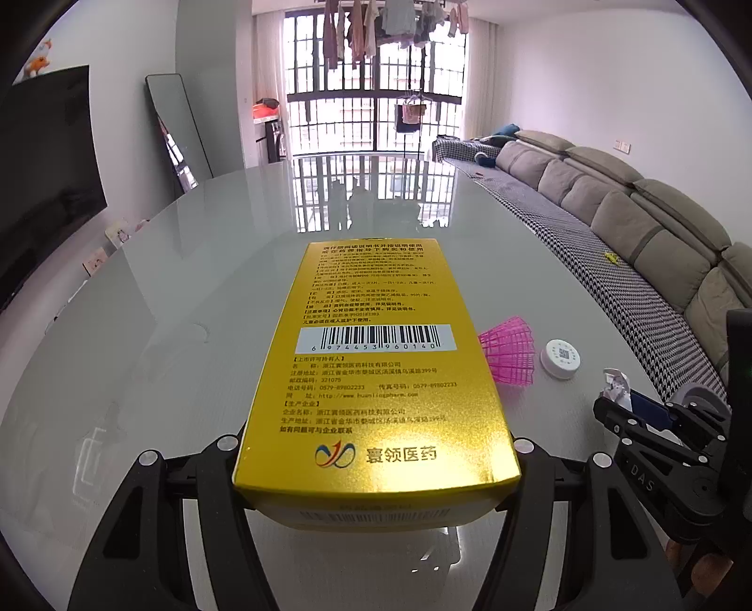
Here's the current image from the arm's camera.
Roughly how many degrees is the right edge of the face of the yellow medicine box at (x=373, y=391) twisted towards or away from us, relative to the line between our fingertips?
Towards by 2 degrees
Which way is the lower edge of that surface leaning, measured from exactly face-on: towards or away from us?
Towards
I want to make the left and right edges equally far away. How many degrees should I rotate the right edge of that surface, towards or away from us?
Turn it away from us by 1 degree
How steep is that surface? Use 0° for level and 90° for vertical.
2 degrees
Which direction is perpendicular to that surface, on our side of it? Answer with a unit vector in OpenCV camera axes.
x=-0.01, y=-0.78, z=-0.63
